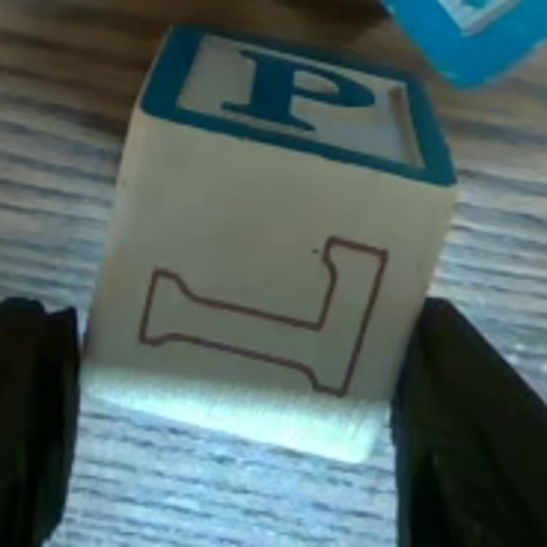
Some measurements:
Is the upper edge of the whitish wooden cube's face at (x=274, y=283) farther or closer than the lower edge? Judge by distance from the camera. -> closer
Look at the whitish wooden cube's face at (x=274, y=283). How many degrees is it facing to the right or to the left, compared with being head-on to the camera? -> 0 degrees
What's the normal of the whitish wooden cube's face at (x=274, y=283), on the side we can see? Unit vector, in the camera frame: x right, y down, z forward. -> x=0.00, y=0.44, z=-0.90
